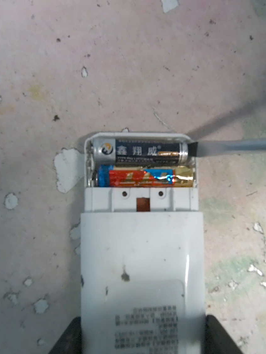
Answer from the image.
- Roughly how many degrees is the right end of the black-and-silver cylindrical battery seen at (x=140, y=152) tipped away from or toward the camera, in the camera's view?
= 3 deg away.
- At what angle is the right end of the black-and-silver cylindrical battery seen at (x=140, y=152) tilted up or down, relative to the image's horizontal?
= 2 deg down.
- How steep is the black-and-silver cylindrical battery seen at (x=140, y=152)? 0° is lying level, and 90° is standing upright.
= 0 deg.
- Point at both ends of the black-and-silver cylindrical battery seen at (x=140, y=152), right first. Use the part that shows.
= (x=188, y=154) and (x=92, y=150)
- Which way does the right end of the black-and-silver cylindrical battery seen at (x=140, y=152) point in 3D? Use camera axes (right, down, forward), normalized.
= (1.00, 0.03, 0.03)
